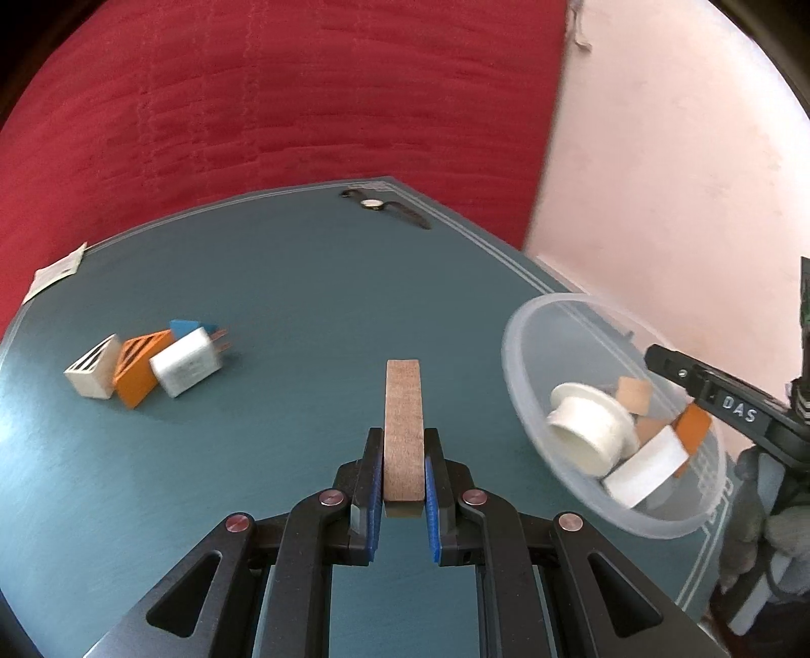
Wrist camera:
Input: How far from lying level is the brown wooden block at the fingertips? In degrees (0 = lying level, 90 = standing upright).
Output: 7°
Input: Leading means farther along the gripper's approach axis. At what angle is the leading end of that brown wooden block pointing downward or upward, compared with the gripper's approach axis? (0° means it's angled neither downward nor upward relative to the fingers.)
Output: upward by 38°
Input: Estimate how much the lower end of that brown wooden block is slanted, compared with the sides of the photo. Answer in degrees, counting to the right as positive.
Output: -1
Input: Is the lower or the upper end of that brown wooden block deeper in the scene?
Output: the upper end
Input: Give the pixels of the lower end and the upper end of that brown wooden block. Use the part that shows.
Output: (403, 516) and (405, 360)
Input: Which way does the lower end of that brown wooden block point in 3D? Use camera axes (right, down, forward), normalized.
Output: [-0.02, 0.74, -0.67]
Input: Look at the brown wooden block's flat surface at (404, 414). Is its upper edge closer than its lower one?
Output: no
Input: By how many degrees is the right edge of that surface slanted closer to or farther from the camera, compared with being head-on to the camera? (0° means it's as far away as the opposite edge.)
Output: closer to the camera by 4°
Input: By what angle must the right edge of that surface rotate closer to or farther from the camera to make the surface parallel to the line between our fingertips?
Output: turn it farther from the camera by 4°
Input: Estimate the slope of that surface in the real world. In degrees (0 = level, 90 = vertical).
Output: 11°
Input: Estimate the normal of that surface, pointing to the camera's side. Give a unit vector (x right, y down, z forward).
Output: [-0.06, -0.69, -0.72]
